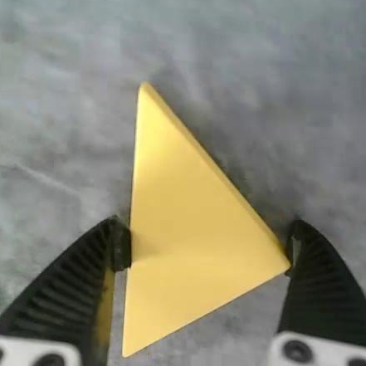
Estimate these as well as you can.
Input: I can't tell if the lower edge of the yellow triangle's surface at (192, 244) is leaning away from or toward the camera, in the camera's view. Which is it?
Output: Away
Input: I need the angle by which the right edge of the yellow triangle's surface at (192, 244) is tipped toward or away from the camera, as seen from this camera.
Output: Toward by 7°
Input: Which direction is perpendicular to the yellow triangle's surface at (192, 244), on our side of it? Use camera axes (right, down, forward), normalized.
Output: x=-0.12, y=0.48, z=-0.87
